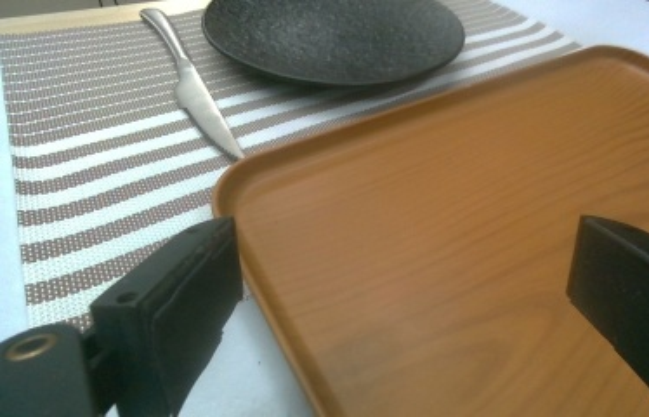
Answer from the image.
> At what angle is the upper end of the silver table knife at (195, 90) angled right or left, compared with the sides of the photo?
26 degrees left
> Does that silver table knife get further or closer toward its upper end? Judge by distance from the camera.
further
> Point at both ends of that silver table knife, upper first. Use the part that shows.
(153, 5) and (230, 162)
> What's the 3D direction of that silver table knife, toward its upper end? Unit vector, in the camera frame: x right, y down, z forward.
[-0.44, -0.69, 0.58]
